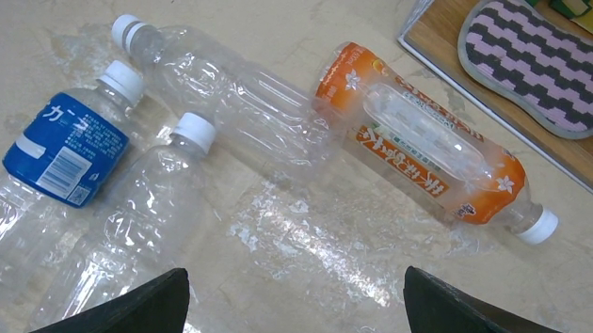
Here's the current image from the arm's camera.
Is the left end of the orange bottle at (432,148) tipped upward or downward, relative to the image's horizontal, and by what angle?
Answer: Up by 37°.
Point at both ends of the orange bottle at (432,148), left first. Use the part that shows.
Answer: (325,67) and (547,237)
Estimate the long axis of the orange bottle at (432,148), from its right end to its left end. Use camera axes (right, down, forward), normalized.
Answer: x=-0.80, y=-0.59, z=0.12
